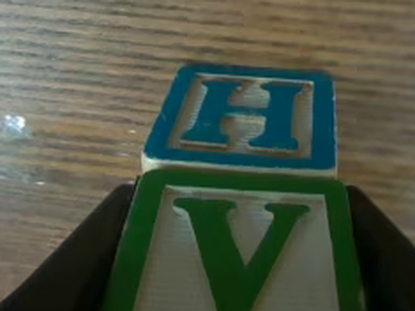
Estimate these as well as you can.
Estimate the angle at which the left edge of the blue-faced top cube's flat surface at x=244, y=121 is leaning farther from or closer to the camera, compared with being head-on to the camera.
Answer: 0°
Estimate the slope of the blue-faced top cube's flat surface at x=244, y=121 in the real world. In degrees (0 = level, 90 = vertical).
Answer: 89°
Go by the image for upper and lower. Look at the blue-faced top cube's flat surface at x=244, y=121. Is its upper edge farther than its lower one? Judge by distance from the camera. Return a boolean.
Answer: true
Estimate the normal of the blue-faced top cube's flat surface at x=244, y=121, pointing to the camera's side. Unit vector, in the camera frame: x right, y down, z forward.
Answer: (-0.03, -0.80, -0.59)
